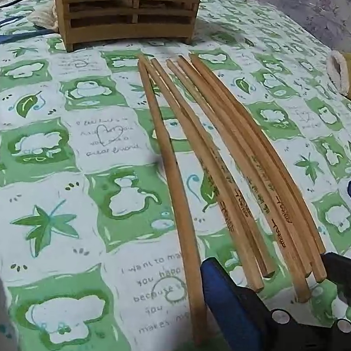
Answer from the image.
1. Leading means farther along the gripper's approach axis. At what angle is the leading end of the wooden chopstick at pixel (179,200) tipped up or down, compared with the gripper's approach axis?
Up by 40 deg.
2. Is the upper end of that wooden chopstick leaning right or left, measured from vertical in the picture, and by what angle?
Left by 13 deg.
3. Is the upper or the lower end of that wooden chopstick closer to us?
Lower.
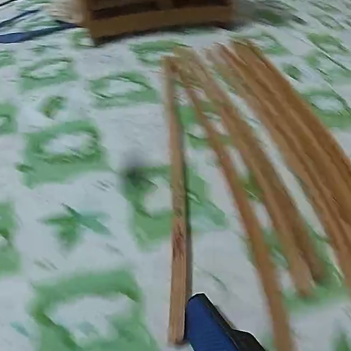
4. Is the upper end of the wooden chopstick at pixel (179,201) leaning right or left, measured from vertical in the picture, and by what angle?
Left by 2 deg.
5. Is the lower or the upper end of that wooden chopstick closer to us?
Lower.
